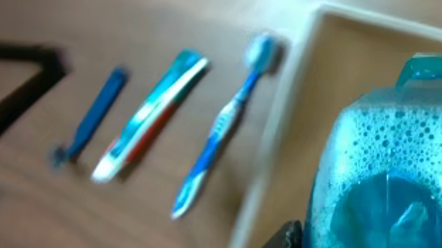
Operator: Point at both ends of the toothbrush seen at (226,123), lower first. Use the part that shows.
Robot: (173,219) and (274,37)
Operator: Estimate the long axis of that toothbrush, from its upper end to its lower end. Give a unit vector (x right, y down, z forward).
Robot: (-0.44, 0.86, 0.26)
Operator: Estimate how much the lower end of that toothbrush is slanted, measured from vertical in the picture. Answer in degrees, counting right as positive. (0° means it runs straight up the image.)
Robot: -29
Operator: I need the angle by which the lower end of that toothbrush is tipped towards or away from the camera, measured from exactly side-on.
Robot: 16° away from the camera.
